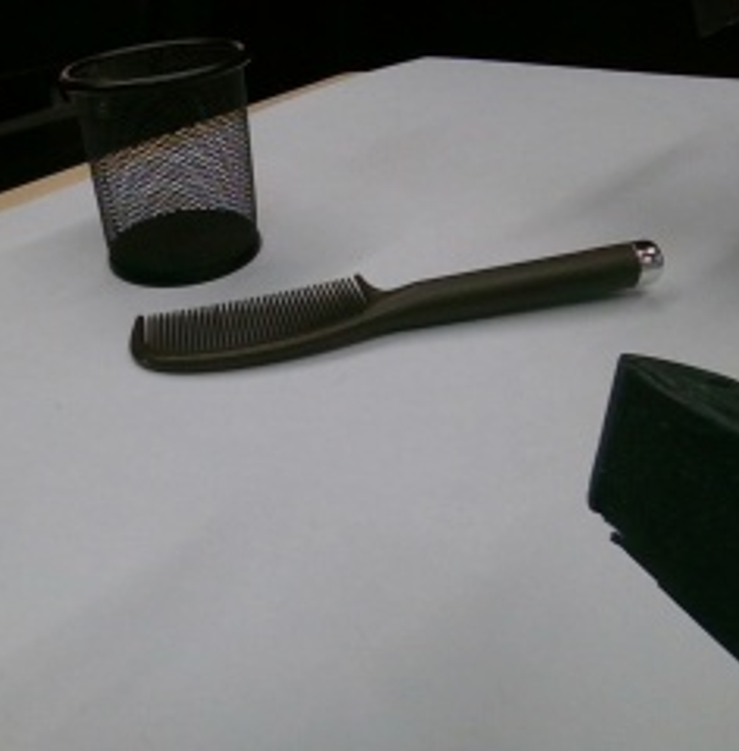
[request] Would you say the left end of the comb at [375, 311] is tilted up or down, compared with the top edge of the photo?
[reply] down
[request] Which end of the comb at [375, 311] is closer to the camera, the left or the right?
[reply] the left end
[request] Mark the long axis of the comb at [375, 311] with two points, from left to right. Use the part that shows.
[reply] [132, 351] and [663, 263]
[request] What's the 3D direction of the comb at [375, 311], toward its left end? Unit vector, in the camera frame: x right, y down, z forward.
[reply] [-0.98, 0.16, -0.13]
